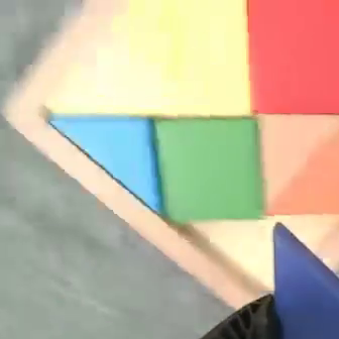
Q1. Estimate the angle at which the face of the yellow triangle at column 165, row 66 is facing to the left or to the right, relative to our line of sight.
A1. 17 degrees to the left

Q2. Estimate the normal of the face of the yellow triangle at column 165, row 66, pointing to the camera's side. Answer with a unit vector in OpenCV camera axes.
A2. x=-0.28, y=0.16, z=-0.94

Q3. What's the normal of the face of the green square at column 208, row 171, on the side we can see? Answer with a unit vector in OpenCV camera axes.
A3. x=-0.27, y=0.16, z=-0.95

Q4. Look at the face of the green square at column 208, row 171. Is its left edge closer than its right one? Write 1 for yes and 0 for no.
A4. 0

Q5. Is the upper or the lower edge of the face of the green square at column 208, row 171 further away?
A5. The lower edge

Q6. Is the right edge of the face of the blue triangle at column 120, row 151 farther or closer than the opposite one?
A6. Closer

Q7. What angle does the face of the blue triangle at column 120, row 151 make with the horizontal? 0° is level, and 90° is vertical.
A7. 2 degrees

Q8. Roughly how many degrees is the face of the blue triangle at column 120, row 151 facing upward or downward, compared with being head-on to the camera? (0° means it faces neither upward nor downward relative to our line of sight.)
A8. 9 degrees downward

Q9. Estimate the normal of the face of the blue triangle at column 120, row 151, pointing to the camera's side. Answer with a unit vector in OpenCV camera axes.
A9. x=-0.31, y=0.17, z=-0.94

